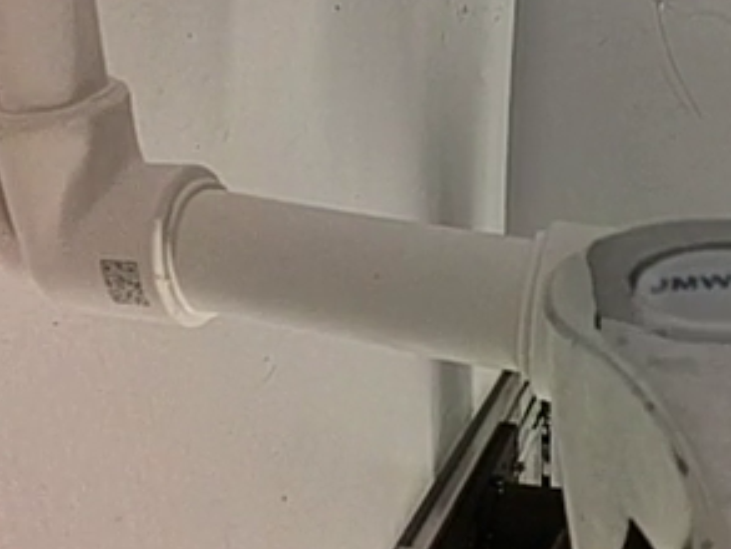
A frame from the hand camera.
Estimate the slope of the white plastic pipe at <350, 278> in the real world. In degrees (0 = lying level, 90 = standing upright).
87°.
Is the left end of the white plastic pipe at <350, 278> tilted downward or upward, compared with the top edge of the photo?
Upward.
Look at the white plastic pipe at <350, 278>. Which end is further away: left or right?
The left end.
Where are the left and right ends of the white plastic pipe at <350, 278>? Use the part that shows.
<172, 241> and <530, 308>
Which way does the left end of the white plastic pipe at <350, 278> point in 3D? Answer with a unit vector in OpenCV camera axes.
x=-0.91, y=-0.15, z=0.39
